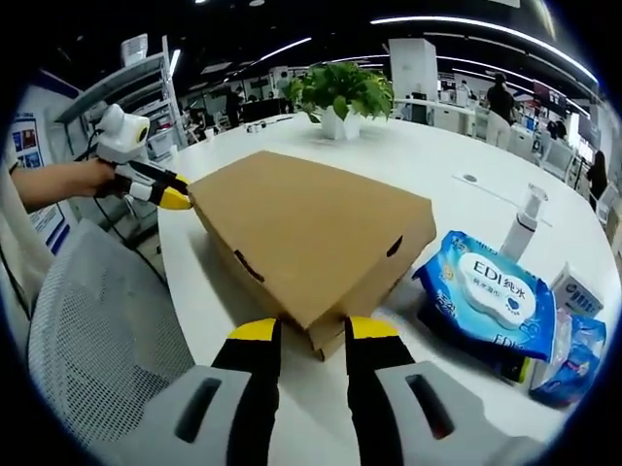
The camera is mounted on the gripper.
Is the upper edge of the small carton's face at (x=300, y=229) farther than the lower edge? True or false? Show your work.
Normal (right, down, forward): (-0.15, -0.75, -0.65)
Result: true
